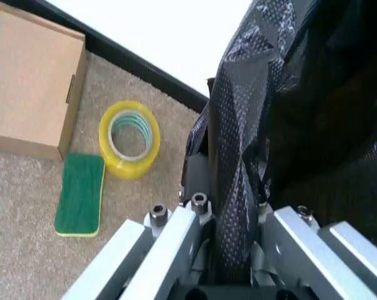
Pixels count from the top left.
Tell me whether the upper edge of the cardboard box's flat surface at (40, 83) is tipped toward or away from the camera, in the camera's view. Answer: Away.
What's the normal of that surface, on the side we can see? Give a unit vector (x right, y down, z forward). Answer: (0.37, -0.38, -0.85)
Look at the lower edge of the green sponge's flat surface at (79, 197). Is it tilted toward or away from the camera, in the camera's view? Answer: Toward.
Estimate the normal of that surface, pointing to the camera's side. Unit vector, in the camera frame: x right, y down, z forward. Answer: (0.38, -0.36, -0.85)
